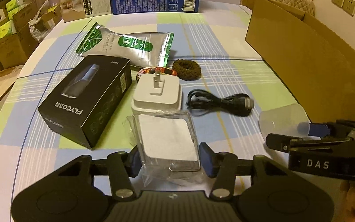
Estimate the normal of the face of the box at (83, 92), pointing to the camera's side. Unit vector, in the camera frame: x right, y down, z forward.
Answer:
(0.10, -0.64, -0.76)
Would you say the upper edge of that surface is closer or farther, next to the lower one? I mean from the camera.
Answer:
Farther.
